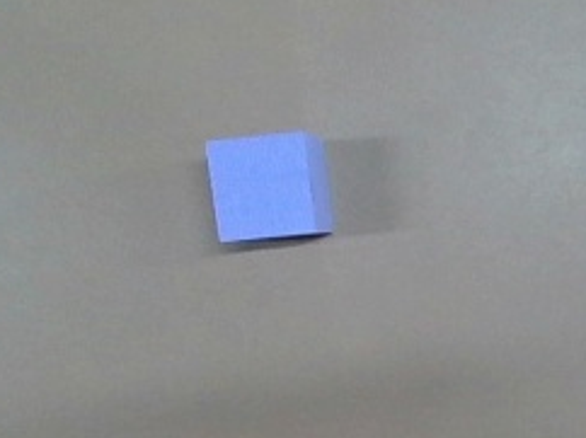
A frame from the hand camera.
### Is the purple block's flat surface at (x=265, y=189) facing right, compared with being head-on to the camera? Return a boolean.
False

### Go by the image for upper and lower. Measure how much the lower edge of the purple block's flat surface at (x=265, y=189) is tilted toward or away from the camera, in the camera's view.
Away by 4 deg.

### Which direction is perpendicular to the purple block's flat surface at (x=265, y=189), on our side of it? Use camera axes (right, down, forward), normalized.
x=-0.27, y=0.09, z=-0.96

